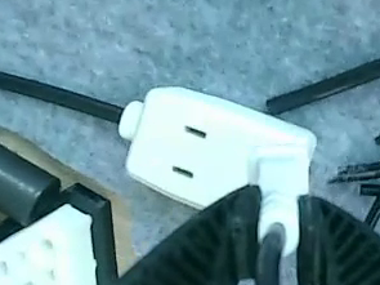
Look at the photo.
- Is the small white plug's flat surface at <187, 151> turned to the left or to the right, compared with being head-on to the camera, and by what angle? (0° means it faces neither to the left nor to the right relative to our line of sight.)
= to the left by 24°
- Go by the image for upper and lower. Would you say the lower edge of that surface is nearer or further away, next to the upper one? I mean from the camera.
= further away
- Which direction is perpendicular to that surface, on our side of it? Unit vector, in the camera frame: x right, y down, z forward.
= x=-0.40, y=0.20, z=-0.90
